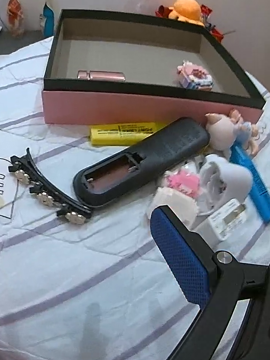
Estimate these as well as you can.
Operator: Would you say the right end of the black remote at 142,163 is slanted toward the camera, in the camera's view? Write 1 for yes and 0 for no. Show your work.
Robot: Ends: right 203,125; left 78,198
Axis, left to right (right, down, forward): x=0.82, y=-0.46, z=0.35
Result: 0
